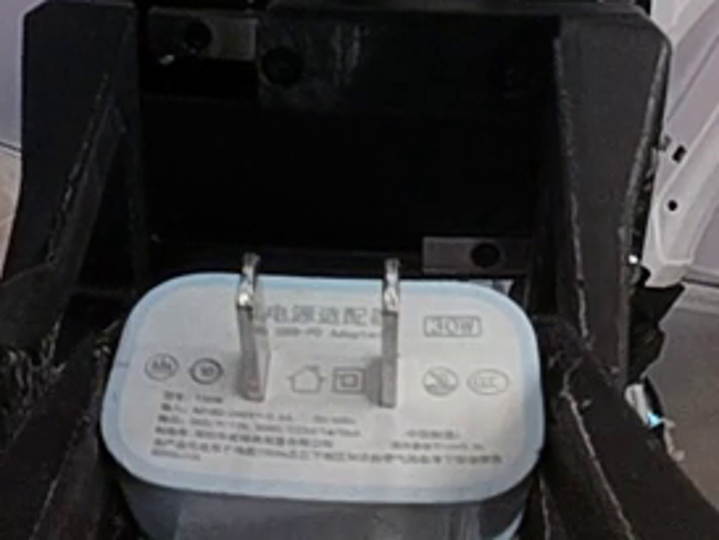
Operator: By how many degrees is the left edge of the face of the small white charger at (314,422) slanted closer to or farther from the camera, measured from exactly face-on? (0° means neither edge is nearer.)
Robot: 0 degrees
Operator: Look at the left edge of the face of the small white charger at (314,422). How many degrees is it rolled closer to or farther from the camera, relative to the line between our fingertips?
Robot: closer to the camera by 1 degree
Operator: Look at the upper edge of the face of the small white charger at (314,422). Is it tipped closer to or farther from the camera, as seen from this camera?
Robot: farther from the camera
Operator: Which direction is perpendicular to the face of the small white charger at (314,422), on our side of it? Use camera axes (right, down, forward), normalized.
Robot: x=0.03, y=-0.60, z=-0.80
